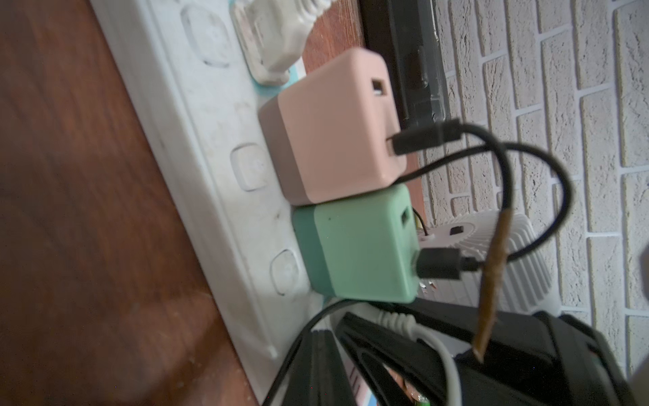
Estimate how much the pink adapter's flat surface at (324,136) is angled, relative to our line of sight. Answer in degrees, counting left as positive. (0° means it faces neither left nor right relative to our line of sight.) 27
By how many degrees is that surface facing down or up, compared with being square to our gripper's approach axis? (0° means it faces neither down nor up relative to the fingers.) 6 deg up.
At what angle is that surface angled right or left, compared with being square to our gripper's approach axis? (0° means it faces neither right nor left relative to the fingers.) 28 deg left.
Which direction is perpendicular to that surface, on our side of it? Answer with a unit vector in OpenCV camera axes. (-0.45, 0.30, -0.84)
